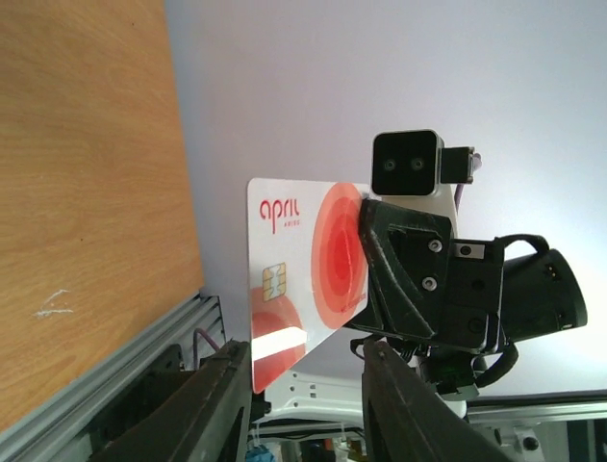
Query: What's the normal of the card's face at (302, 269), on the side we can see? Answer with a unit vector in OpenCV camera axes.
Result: x=0.87, y=0.09, z=-0.48
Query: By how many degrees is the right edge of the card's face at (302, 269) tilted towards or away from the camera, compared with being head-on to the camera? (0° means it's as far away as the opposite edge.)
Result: away from the camera by 62°
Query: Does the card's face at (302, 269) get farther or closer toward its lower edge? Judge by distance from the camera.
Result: farther
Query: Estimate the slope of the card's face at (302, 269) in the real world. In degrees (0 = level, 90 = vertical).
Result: 26°
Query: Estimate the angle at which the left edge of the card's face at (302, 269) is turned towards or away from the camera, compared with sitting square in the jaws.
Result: towards the camera by 62°
